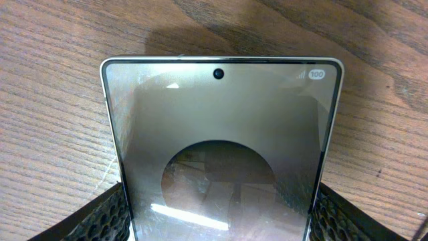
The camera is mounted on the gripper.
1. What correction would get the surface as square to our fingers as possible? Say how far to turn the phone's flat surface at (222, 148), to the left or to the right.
Turn it right by 2°
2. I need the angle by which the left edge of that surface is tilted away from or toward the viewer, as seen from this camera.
Away by 1°
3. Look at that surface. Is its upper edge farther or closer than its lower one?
Closer
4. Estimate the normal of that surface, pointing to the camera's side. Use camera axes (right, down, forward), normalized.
x=-0.05, y=0.33, z=-0.94
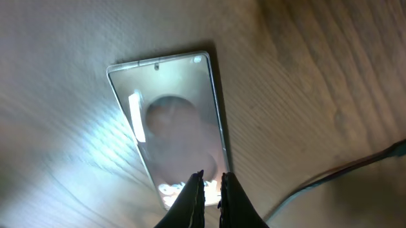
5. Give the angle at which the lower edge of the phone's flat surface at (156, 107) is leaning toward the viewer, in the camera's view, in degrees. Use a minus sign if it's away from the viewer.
-31
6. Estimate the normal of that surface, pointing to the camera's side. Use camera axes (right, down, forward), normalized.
x=0.03, y=0.54, z=-0.84
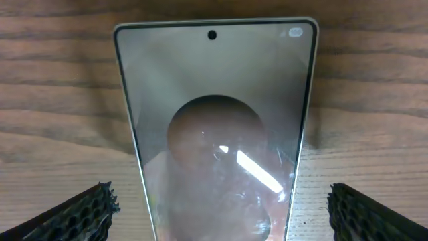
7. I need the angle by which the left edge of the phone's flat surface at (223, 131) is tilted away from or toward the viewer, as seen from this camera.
Away by 1°
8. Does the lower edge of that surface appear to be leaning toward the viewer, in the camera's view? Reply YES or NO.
NO
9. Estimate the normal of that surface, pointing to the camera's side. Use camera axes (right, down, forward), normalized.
x=-0.04, y=0.43, z=-0.90
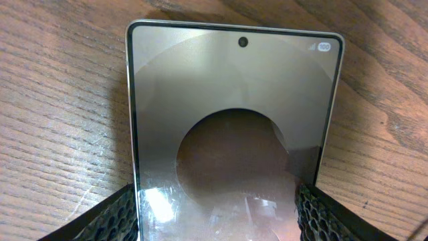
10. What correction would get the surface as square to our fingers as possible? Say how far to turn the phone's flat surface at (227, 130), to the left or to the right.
Turn it left by 8°
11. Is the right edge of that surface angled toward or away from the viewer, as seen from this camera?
Away
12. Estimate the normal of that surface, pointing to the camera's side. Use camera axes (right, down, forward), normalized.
x=0.12, y=0.30, z=-0.94
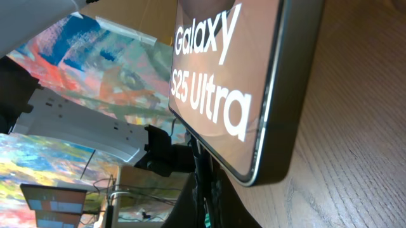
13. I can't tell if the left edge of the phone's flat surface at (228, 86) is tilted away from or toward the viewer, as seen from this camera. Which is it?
Away
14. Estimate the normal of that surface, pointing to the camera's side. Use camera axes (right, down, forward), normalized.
x=-0.92, y=-0.05, z=-0.38
